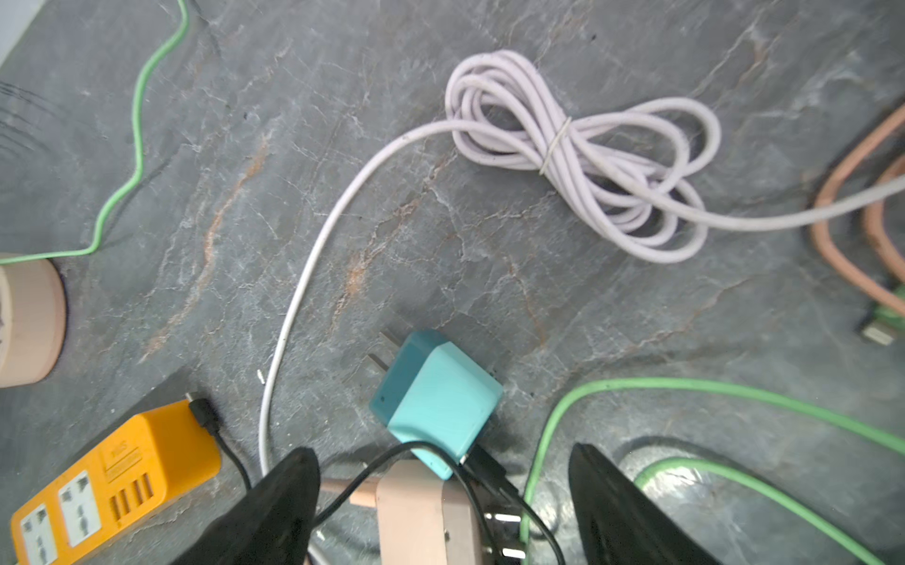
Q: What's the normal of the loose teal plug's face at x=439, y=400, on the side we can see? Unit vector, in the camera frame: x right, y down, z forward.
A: (-0.26, -0.02, -0.97)
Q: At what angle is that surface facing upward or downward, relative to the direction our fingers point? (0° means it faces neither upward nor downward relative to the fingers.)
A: upward by 28°
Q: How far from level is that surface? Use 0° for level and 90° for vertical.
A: 2°
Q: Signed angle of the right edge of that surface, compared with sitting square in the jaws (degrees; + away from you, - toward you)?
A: -17
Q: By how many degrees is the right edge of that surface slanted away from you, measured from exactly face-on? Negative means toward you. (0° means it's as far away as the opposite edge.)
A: -18
